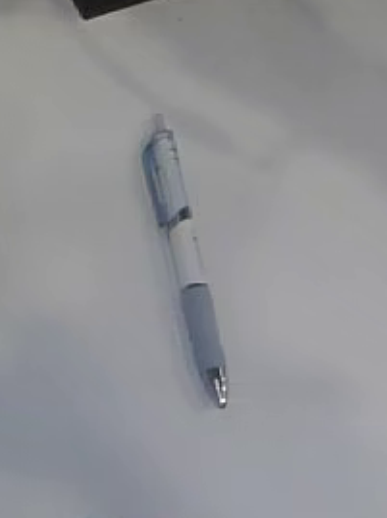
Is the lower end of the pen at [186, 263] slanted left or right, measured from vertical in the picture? right
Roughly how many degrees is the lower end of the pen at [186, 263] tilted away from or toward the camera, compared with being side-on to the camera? toward by 27°
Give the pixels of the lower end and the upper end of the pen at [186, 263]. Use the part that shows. [223, 407] and [150, 118]
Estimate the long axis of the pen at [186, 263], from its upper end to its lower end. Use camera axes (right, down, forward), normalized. x=0.22, y=0.86, z=-0.45
